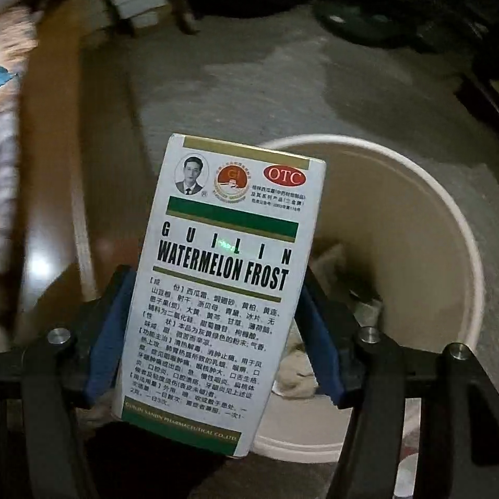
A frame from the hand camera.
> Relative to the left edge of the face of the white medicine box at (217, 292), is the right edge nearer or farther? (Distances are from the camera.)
nearer
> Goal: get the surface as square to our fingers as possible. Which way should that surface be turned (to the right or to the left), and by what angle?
turn it right by 13 degrees
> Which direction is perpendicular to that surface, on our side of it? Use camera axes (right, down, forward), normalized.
(-0.07, 0.00, -1.00)
